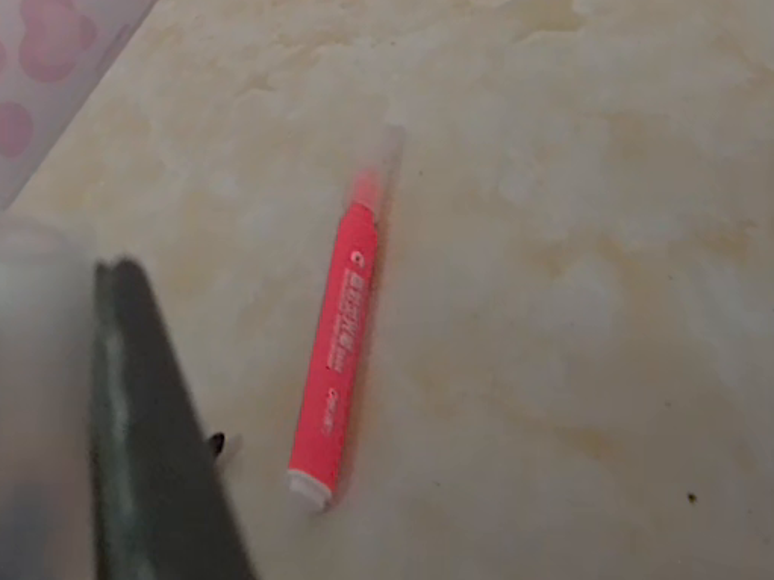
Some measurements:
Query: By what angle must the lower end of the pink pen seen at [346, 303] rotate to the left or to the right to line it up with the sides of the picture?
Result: turn it to the right by 11°
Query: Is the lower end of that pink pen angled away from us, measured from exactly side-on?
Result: nope
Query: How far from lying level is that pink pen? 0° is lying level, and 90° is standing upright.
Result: 3°
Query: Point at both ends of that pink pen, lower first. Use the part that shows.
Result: [305, 507] and [383, 121]
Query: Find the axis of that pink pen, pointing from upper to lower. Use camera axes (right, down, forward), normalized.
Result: (-0.21, 0.80, -0.56)
